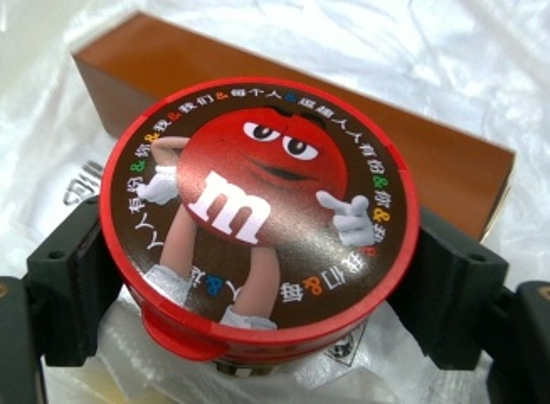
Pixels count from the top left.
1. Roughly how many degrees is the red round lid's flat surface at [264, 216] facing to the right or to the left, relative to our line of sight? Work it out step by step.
Normal (right, down, forward): x=0.14, y=-0.52, z=-0.84
Result: 8 degrees right
